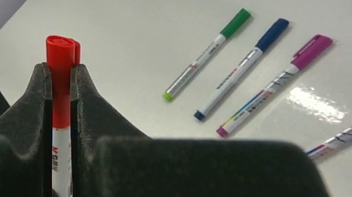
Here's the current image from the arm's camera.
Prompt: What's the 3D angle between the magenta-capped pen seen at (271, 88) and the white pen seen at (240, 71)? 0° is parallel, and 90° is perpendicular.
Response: 6 degrees.

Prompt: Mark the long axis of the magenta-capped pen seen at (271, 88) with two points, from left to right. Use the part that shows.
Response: (220, 136) and (327, 36)

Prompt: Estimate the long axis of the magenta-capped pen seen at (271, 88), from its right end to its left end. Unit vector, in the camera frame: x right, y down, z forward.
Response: x=-0.71, y=0.70, z=0.00

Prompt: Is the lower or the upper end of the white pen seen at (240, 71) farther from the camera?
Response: The upper end.

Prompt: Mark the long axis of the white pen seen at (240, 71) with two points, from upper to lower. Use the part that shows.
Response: (285, 19) and (197, 119)

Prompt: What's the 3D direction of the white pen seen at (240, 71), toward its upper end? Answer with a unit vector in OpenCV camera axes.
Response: x=0.65, y=-0.75, z=0.08

